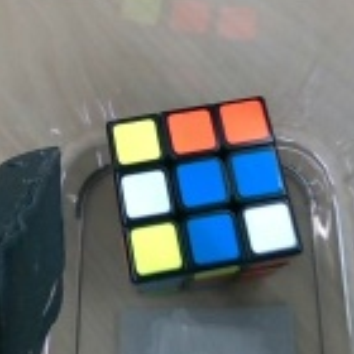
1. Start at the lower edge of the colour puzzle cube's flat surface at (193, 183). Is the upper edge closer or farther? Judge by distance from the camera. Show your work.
Normal (right, down, forward): x=0.01, y=-0.29, z=-0.96
Result: Farther
